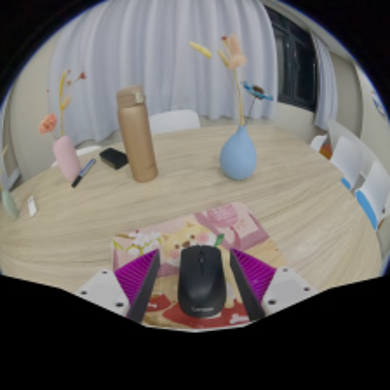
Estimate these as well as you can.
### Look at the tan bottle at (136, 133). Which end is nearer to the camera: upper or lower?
The upper end.

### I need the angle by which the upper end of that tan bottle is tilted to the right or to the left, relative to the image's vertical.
To the left by 10°.

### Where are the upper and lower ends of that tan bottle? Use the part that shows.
(129, 86) and (146, 181)

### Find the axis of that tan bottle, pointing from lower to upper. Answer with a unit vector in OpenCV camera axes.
x=-0.01, y=-0.73, z=-0.68

